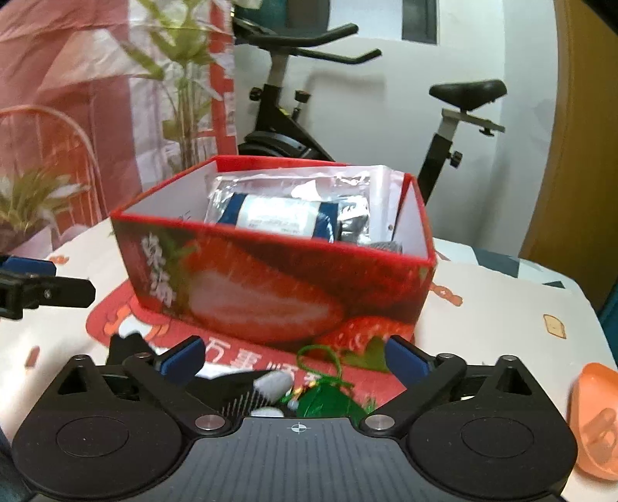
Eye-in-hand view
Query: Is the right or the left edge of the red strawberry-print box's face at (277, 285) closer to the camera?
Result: right
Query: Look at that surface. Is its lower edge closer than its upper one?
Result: nope
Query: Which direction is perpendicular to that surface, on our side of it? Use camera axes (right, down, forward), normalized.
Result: (-0.26, 0.50, -0.82)
